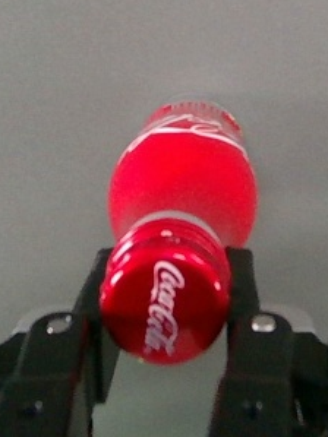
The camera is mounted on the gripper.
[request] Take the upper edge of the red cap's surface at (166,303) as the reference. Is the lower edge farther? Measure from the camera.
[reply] yes
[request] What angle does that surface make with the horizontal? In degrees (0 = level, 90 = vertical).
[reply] 1 degree
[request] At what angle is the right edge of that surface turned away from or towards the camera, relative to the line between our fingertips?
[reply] 0 degrees
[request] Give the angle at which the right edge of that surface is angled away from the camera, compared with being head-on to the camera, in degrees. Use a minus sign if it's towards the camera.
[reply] -4
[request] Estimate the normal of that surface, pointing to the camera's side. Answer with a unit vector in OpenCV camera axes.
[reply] x=-0.07, y=0.34, z=-0.94
